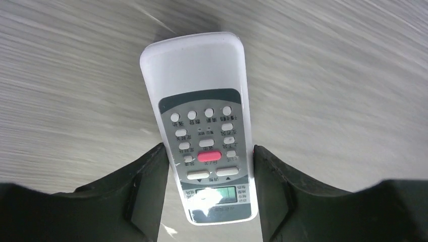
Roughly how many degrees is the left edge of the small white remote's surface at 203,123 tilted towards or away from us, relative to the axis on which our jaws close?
0 deg.
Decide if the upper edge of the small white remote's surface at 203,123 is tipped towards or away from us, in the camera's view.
Towards.
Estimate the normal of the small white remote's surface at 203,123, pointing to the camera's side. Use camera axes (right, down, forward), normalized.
(0.00, 0.43, -0.90)
